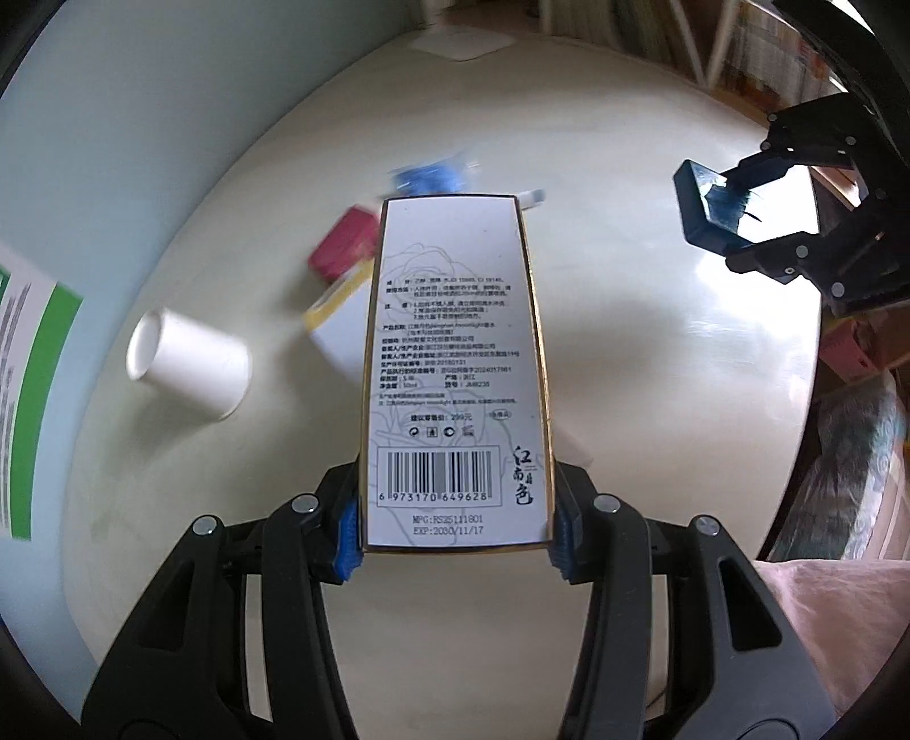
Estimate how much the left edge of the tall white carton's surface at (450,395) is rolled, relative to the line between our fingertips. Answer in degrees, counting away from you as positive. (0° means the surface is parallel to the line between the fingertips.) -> 2
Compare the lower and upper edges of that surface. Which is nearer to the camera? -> lower
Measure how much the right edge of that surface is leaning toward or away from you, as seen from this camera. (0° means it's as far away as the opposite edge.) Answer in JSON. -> {"direction": "toward", "degrees": 2}
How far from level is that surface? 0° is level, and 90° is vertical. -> 12°
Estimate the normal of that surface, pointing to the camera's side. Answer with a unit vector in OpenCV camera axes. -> x=-0.03, y=-0.29, z=-0.96
